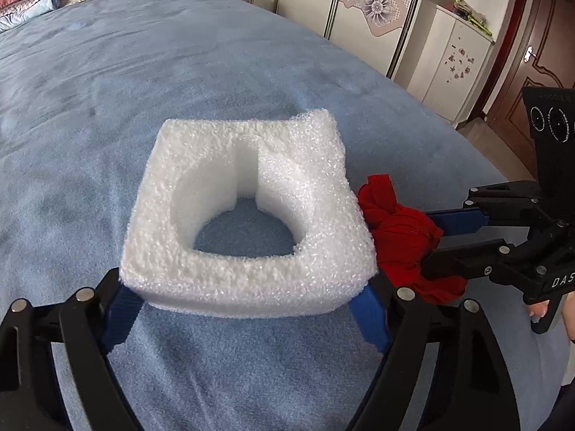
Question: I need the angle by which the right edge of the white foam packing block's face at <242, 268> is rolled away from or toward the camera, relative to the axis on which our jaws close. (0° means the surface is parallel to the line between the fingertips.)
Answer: 0 degrees

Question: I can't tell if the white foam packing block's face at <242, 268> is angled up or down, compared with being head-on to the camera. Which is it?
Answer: up

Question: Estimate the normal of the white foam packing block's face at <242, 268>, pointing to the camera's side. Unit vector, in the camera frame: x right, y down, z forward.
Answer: [0.14, -0.50, -0.86]

